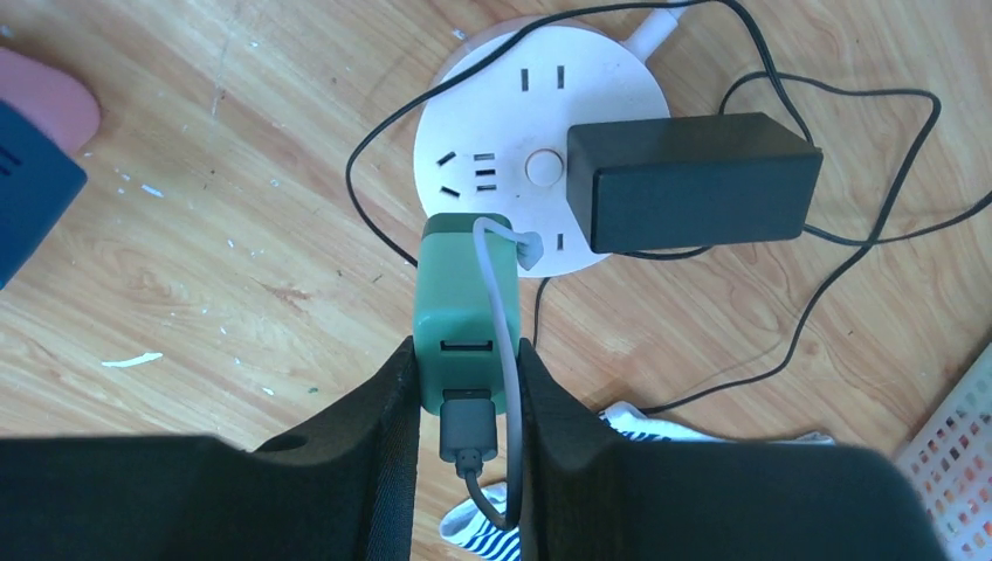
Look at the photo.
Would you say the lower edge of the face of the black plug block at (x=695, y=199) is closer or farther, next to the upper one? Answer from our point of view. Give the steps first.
Normal (right, down, forward): x=0.02, y=0.57, z=-0.82
Result: Farther

